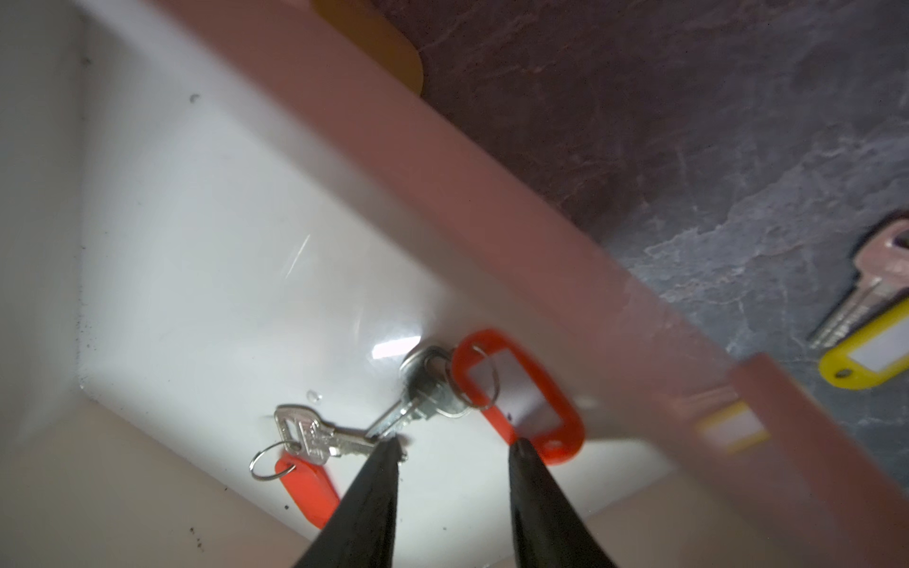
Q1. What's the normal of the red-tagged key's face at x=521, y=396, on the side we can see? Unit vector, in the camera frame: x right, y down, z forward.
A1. [-0.20, 0.44, -0.88]

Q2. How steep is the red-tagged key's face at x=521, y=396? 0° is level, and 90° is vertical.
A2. 0 degrees

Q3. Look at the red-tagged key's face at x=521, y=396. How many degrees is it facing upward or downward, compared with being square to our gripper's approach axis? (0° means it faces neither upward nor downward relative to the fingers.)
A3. 1 degree up

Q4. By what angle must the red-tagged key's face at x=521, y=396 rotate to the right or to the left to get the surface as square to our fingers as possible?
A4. Turn it 12 degrees right

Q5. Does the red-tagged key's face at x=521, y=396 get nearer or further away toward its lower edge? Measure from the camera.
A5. Further away

